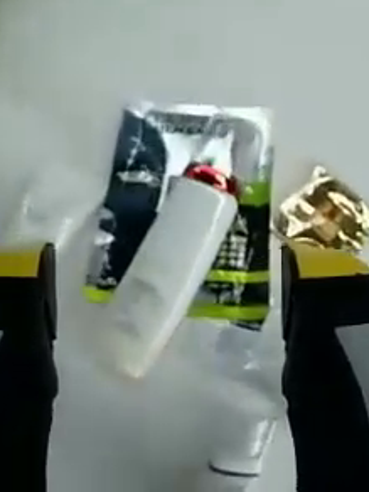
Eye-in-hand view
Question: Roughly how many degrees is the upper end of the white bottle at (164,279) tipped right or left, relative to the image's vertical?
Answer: right by 27°

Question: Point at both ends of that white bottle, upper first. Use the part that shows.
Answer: (209,185) and (115,369)

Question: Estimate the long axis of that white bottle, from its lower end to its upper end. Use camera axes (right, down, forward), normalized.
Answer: x=0.41, y=-0.90, z=0.14

